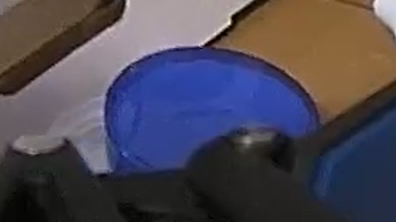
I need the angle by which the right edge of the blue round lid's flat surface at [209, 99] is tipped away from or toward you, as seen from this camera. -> Away by 1°
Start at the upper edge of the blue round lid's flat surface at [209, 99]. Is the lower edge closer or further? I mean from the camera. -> Closer
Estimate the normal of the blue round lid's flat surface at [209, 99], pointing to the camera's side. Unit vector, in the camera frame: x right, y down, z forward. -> (0.00, -0.71, -0.71)
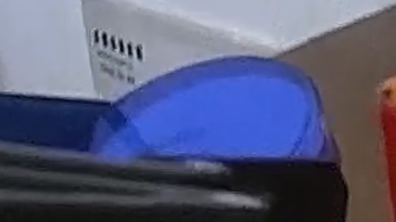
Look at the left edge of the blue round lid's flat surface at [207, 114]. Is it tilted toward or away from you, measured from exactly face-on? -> Away
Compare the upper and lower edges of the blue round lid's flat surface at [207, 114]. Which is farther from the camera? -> Upper
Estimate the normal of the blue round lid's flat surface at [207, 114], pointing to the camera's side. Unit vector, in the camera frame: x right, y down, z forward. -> (-0.37, -0.75, -0.55)
